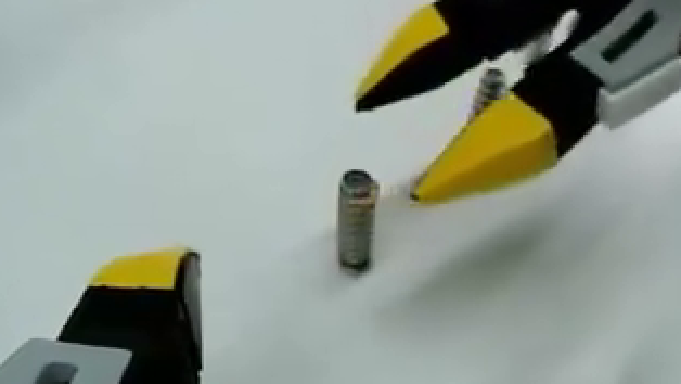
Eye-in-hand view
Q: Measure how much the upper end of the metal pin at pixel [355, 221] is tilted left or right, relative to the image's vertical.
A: 3 degrees right.
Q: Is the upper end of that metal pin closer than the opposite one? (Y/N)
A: Y
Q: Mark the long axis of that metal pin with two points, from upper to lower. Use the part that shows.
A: [359, 171] and [353, 271]
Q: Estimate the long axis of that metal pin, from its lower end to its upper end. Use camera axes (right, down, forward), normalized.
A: [0.04, -0.73, -0.69]
